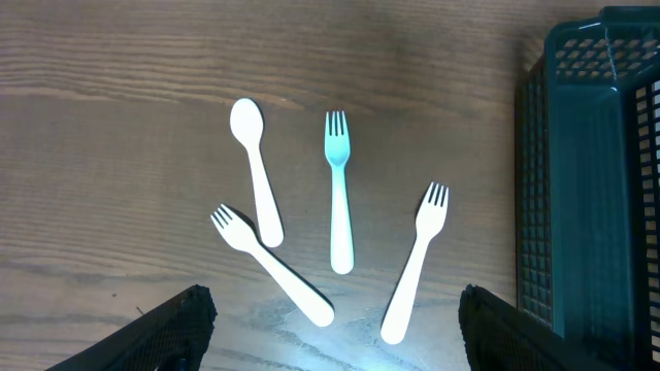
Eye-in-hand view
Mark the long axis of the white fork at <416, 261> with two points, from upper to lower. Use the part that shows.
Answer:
<443, 185> and <387, 342>
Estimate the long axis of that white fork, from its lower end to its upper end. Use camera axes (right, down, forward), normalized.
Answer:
x=0.35, y=-0.94, z=0.06
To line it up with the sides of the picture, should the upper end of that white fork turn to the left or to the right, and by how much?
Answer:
Turn it left by 19°
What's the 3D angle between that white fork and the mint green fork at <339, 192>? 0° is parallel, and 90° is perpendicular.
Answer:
23°
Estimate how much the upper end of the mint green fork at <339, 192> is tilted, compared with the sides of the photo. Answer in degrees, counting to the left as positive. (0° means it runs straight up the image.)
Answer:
3
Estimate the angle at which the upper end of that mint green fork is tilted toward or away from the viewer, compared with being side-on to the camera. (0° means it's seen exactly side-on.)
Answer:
Away by 5°
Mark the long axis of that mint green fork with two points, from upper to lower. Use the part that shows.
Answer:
<335, 111> and <343, 273>
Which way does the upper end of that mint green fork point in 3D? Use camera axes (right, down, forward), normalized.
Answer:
x=-0.04, y=-0.99, z=0.11
